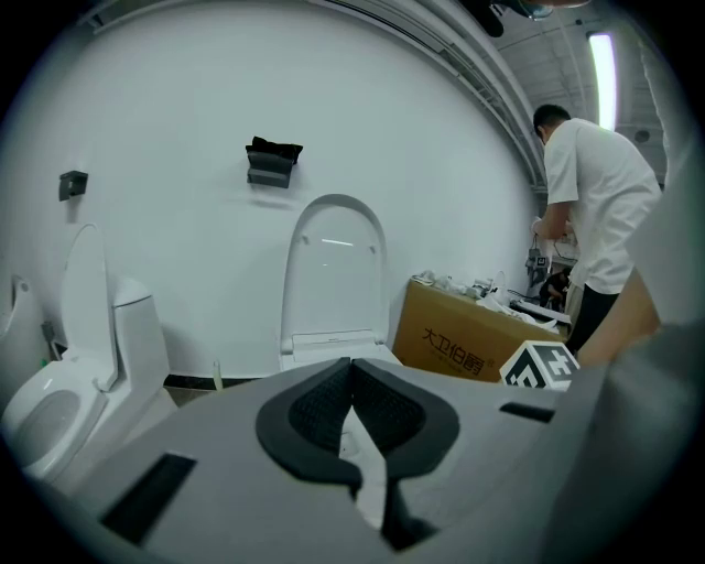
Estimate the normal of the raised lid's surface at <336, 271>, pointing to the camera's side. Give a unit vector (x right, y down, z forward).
[0.43, 0.04, -0.90]
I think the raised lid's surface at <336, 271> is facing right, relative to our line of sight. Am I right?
yes
